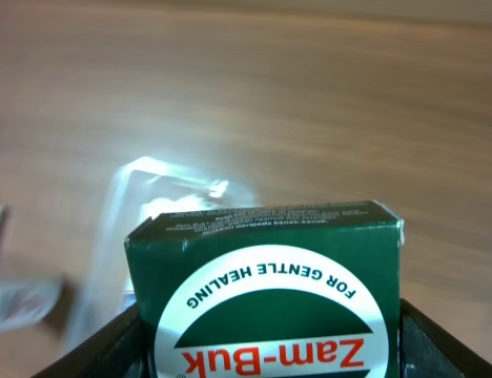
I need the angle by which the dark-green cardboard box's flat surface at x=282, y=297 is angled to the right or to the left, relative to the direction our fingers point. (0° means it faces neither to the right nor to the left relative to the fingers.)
right by 2 degrees

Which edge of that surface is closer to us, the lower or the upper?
upper

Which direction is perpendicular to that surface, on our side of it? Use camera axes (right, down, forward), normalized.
(-0.08, 0.14, -0.99)

